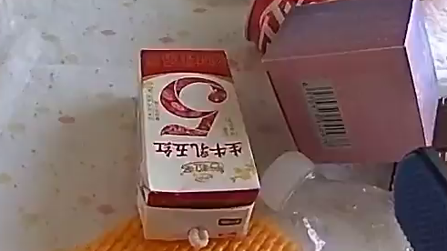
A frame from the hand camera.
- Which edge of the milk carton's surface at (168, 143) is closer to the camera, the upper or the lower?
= The lower edge
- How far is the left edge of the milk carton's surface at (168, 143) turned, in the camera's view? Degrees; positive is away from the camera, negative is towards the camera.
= -7
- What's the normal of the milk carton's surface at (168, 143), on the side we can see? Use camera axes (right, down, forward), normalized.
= x=0.14, y=-0.74, z=-0.66
